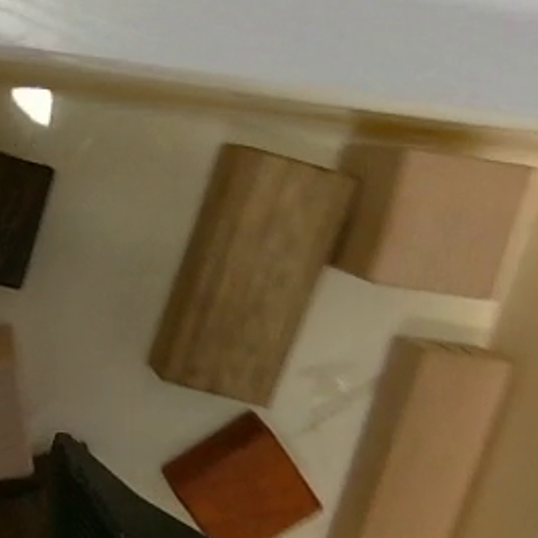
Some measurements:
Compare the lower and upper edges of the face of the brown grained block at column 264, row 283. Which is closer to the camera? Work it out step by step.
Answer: Normal (right, down, forward): (0.33, 0.23, -0.92)
Result: the upper edge
